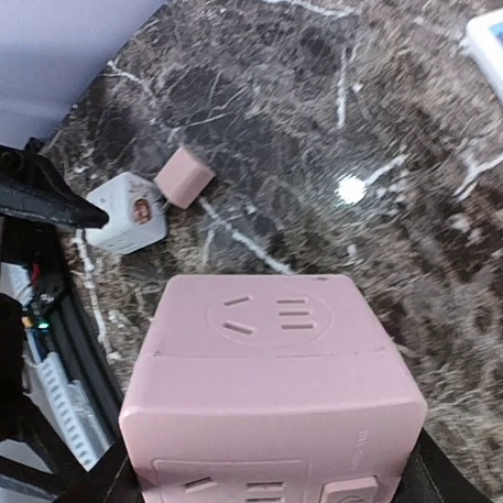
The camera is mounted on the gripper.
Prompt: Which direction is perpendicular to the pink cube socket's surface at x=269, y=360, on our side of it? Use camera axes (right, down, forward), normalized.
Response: (0.02, -0.93, -0.36)

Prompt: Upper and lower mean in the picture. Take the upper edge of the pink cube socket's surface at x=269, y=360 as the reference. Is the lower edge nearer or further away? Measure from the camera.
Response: Nearer.

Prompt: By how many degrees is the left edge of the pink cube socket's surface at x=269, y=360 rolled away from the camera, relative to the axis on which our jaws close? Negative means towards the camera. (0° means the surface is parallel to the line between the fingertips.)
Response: -3

